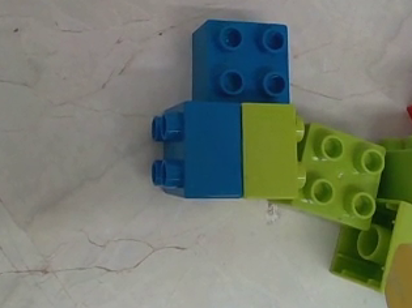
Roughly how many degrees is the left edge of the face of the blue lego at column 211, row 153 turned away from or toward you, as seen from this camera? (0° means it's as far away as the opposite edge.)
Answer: toward by 18°
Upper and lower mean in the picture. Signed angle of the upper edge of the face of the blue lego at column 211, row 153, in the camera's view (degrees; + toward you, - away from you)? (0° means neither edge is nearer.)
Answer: -1
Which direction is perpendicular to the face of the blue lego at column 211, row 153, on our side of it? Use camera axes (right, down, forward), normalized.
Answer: [0.30, -0.02, -0.95]
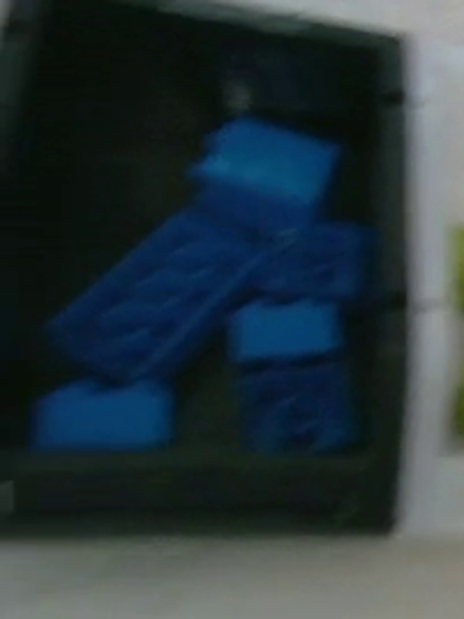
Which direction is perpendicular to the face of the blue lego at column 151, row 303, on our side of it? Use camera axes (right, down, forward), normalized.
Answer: [0.00, -0.55, -0.84]
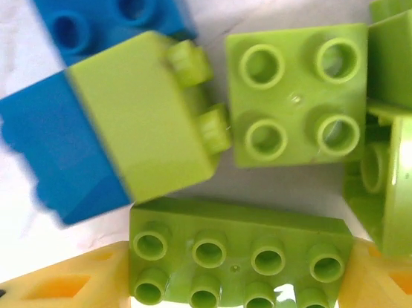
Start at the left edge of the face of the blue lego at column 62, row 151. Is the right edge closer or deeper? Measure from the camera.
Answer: closer
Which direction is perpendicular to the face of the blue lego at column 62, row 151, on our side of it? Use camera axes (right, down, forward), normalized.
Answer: [-0.15, 0.29, -0.95]
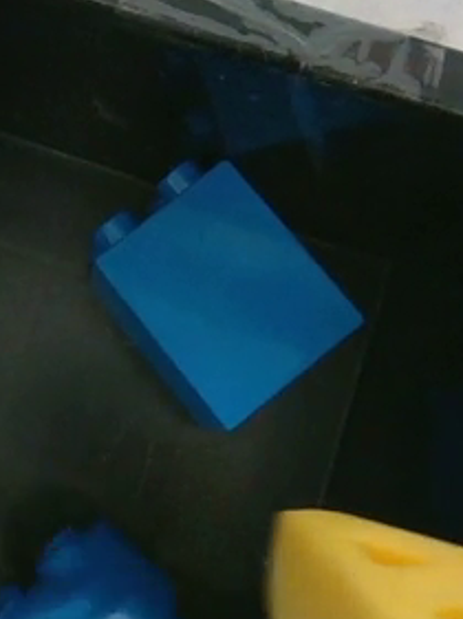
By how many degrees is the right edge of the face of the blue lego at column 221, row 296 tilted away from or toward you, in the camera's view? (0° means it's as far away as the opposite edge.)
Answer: away by 8°
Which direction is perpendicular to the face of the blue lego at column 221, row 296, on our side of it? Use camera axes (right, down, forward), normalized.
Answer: [0.15, -0.05, -0.99]
